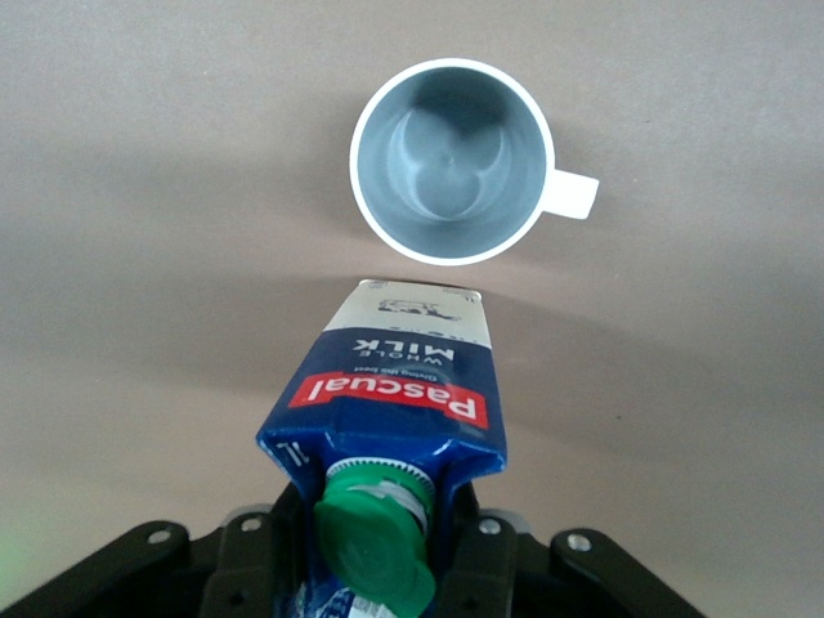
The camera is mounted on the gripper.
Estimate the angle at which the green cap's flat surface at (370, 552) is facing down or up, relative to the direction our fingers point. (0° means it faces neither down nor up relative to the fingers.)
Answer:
Down by 7°.
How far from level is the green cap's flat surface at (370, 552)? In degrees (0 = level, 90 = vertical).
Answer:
17°.
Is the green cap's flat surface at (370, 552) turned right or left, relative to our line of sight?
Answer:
Left.
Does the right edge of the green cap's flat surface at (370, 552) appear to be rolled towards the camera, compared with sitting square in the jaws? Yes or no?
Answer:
Yes.
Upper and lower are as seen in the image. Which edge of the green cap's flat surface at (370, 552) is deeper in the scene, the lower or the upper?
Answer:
Lower.
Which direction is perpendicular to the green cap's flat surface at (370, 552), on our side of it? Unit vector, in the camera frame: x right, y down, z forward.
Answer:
(-0.35, 0.19, -0.92)
